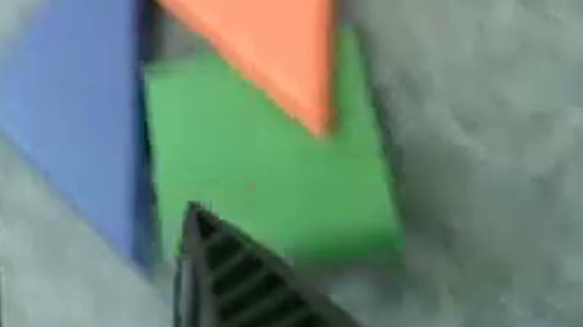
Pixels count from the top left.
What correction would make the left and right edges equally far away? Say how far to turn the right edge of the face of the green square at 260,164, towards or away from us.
turn it away from us by 8 degrees

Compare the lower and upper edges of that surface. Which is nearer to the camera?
lower

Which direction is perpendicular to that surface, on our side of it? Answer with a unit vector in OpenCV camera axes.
[-0.10, -0.30, -0.95]

